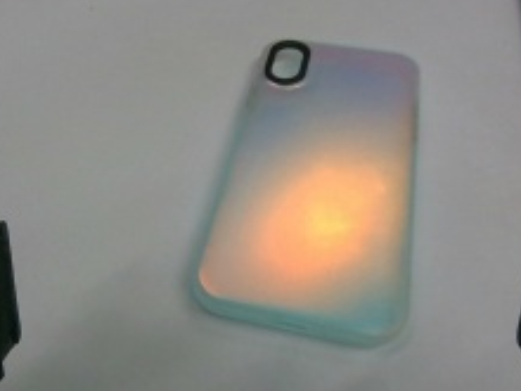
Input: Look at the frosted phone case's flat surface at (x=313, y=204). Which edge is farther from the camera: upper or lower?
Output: the upper edge
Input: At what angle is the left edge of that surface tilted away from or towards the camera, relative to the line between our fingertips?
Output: 1 degree away from the camera
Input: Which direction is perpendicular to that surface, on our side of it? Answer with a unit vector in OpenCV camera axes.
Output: x=0.04, y=-0.60, z=-0.80
